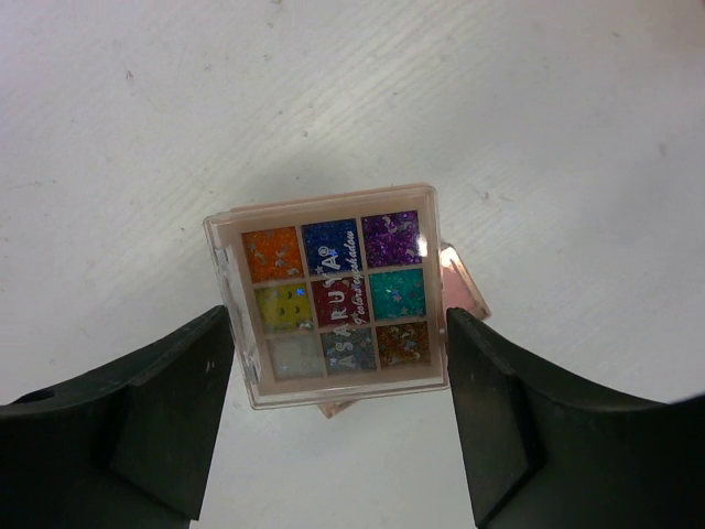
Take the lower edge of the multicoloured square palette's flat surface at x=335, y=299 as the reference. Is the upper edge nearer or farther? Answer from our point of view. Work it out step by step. Normal (right, down, forward): [0.02, 0.31, -0.95]
Result: nearer
